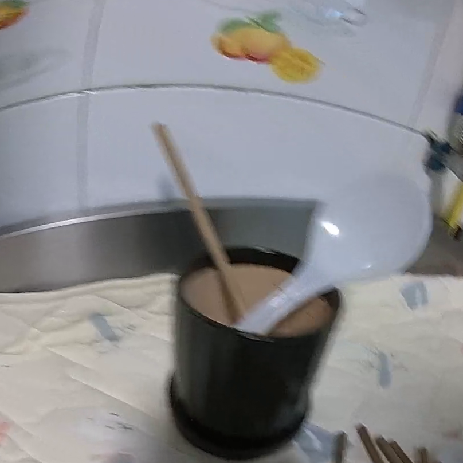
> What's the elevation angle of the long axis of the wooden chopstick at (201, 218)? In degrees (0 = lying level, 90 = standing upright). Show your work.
Ends: upper (157, 121); lower (246, 317)
Axis, lower to upper (right, down, forward): (-0.41, -0.91, 0.11)
Up: (0.11, -0.91, -0.40)
Result: 47°
